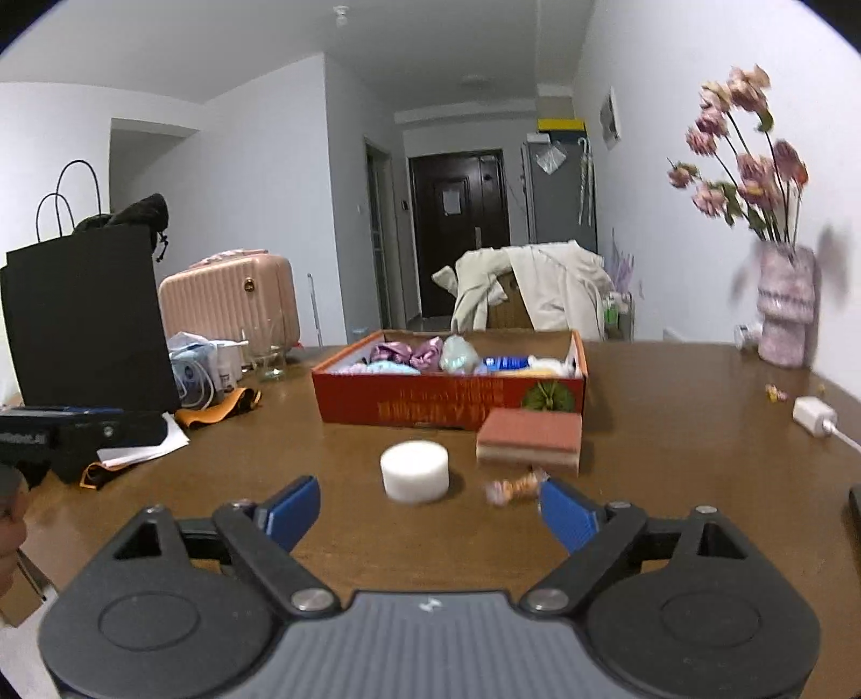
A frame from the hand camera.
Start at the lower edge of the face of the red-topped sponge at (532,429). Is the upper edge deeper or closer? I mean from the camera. Deeper.
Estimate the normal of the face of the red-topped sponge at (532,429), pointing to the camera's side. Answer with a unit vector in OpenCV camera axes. [-0.09, -0.95, -0.29]
